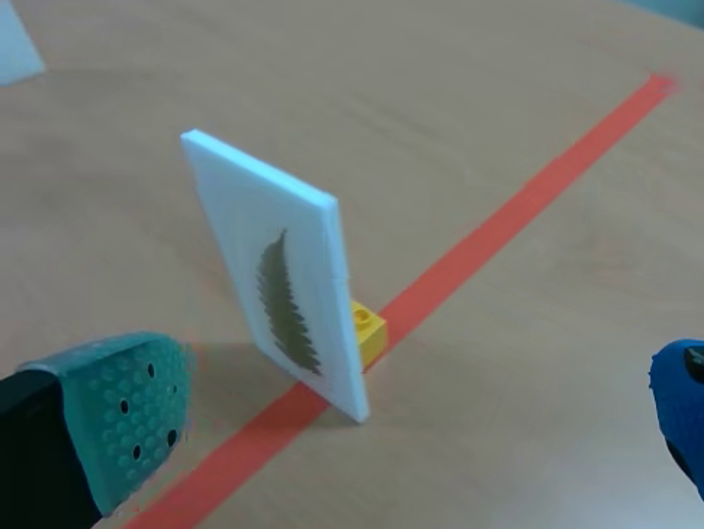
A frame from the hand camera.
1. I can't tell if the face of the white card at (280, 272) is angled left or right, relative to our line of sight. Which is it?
Left
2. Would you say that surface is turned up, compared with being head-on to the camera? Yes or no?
No
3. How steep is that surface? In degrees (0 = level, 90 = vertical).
86 deg
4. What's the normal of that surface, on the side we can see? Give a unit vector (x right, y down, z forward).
(-0.67, 0.54, -0.52)
